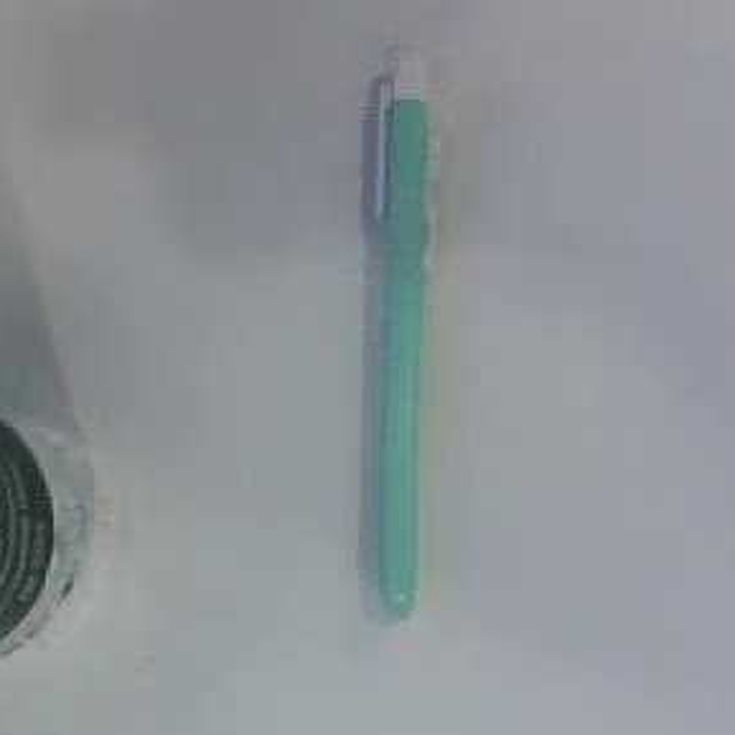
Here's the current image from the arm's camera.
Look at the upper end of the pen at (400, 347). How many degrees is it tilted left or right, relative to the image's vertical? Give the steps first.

Ends: upper (400, 54); lower (399, 616)
Result: 0°

